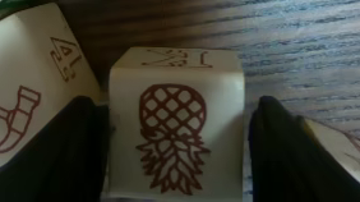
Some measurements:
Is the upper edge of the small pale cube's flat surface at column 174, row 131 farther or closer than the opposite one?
Closer

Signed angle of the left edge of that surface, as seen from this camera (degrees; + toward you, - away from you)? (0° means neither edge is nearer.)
-7

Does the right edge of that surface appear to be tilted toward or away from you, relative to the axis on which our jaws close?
Toward

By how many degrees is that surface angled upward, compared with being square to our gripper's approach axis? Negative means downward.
27

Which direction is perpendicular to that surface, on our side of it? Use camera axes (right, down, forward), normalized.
x=-0.11, y=0.27, z=-0.96

